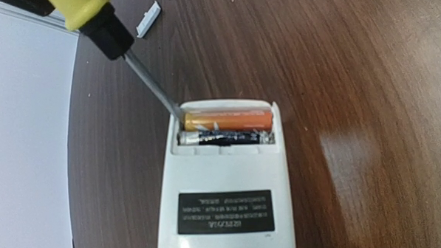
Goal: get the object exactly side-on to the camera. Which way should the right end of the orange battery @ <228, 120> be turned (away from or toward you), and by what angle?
0 degrees
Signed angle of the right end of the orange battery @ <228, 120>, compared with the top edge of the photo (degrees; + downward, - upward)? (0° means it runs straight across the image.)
-1
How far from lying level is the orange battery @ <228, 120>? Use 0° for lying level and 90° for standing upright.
40 degrees
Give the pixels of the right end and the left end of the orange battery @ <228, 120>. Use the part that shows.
<272, 120> and <184, 120>
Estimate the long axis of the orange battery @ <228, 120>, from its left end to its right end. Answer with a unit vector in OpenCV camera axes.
x=1.00, y=-0.01, z=-0.03
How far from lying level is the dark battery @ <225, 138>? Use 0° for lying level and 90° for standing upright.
38 degrees
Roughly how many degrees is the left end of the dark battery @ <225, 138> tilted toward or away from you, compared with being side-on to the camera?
2 degrees away
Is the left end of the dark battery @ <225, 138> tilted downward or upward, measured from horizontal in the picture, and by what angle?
0 degrees
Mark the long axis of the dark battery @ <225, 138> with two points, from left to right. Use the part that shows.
<178, 138> and <272, 138>
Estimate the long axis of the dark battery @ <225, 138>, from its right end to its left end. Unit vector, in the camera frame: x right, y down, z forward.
x=-1.00, y=0.01, z=0.06
